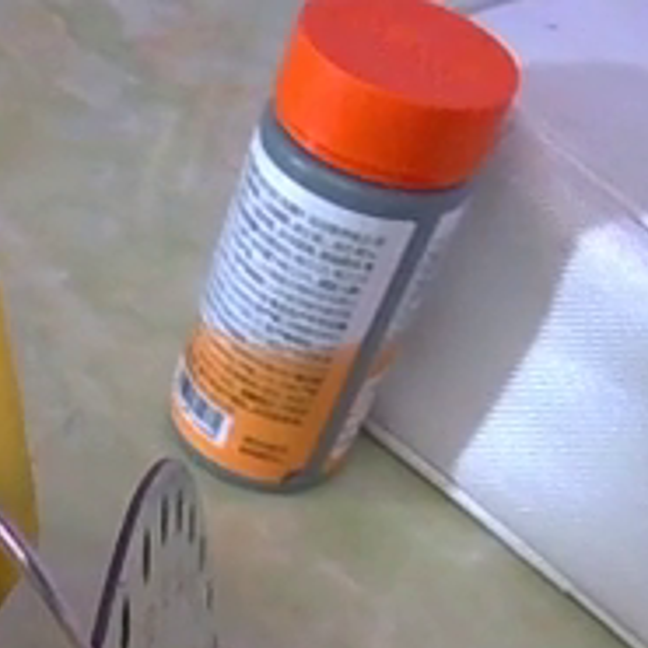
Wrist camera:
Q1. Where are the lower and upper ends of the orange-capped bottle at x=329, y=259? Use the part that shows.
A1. x=234, y=480 and x=439, y=4

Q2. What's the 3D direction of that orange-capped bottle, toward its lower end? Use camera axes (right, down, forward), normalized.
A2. (-0.34, 0.80, 0.50)

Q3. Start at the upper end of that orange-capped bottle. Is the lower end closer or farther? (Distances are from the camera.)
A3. farther

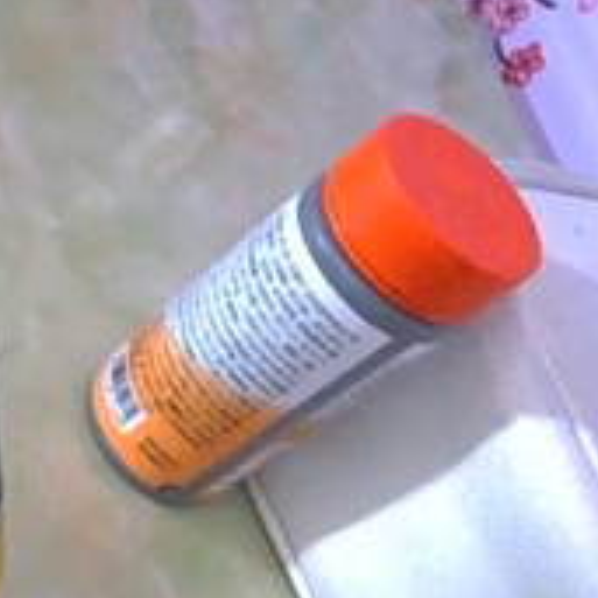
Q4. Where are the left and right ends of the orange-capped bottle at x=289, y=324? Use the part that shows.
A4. x=111, y=463 and x=495, y=162

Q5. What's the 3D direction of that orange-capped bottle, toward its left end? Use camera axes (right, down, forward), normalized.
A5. (-0.68, 0.58, 0.45)

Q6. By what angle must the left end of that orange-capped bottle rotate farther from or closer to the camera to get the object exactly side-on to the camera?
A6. turn it closer to the camera by 28 degrees

